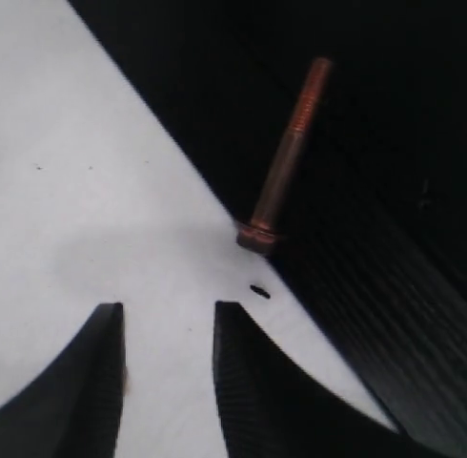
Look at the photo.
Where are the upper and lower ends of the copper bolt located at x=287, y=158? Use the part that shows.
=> x=325, y=57 and x=252, y=251
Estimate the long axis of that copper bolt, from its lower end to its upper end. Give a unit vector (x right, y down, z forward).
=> [0.34, -0.94, -0.03]
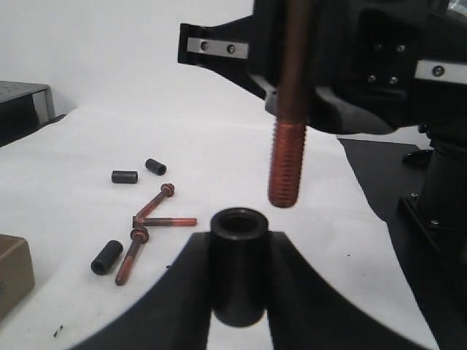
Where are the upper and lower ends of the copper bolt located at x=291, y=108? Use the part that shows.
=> x=300, y=0 and x=283, y=207
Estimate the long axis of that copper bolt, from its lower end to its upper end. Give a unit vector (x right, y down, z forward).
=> [0.00, -0.87, -0.49]
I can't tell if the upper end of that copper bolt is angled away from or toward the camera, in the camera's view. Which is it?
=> toward
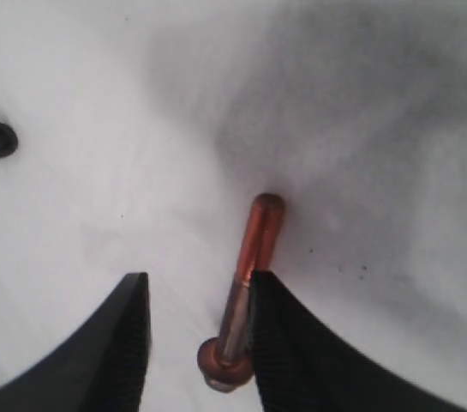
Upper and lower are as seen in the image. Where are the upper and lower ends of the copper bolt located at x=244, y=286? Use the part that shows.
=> x=269, y=193 and x=217, y=390
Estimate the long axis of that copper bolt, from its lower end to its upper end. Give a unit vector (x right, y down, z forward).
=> [0.20, -0.87, -0.45]
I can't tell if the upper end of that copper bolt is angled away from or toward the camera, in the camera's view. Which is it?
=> toward
